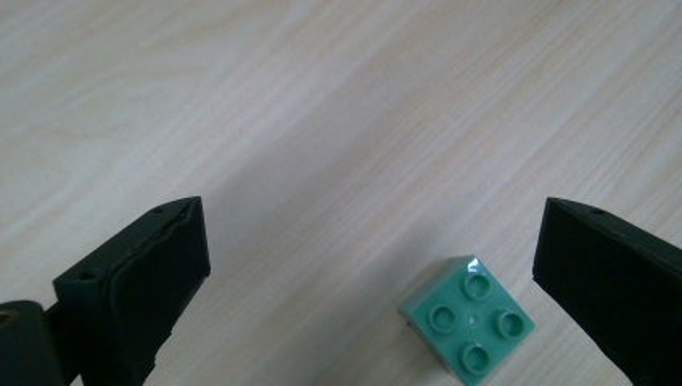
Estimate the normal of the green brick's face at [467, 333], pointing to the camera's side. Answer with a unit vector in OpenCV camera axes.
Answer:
(0.06, -0.21, -0.98)
